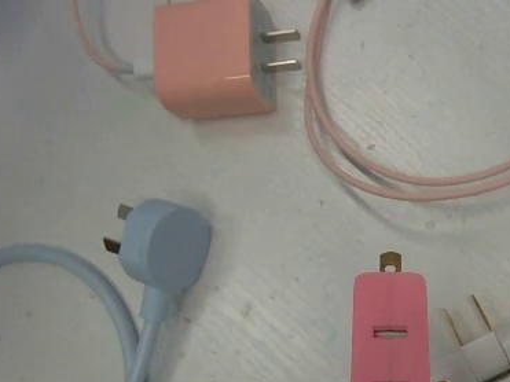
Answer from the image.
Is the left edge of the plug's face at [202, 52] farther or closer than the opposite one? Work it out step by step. Normal (right, down, forward): x=-0.42, y=-0.22, z=-0.88
Result: farther
